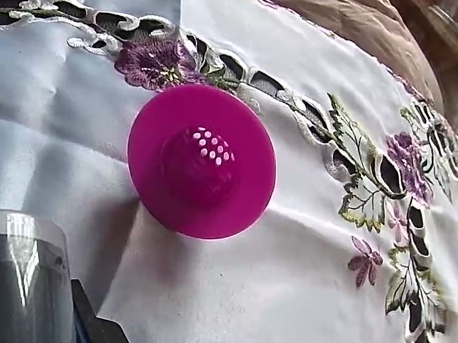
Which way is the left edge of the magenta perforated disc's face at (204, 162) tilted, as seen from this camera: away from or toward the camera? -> away
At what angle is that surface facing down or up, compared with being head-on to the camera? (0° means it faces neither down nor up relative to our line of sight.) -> 16° down
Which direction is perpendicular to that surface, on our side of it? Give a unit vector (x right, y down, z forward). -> x=-0.16, y=0.29, z=-0.94
